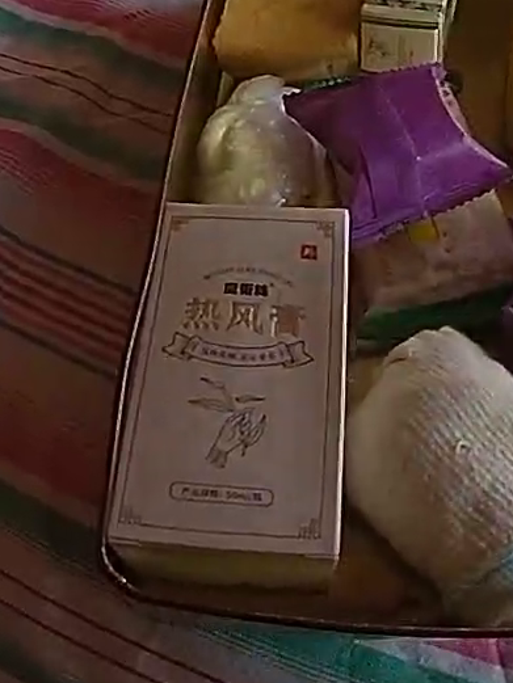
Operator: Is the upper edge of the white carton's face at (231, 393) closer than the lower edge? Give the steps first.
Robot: Normal (right, down, forward): [-0.02, -0.44, -0.90]
Result: No
